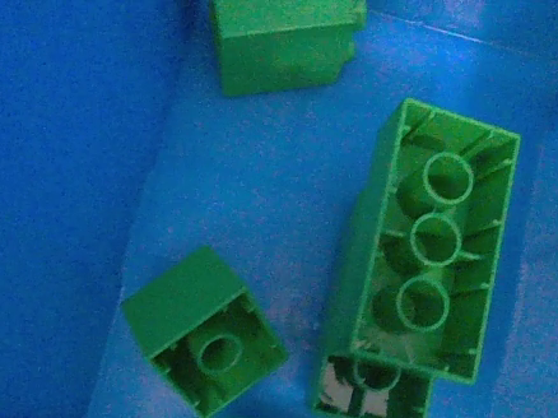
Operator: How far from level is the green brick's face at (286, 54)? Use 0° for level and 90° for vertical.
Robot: 89°.
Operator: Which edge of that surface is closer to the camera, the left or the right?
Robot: Left.
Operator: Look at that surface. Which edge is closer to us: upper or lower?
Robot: Upper.
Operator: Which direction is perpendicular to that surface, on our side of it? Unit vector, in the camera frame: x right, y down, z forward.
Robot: [0.17, 0.94, -0.29]
